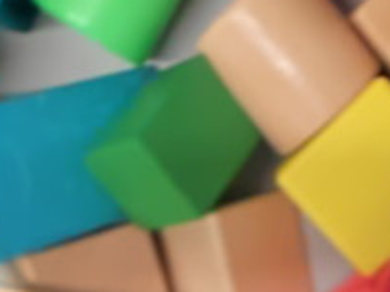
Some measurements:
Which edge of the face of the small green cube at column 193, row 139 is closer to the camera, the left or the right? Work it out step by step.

Normal (right, down, forward): (0.65, -0.20, -0.73)
Result: The left edge

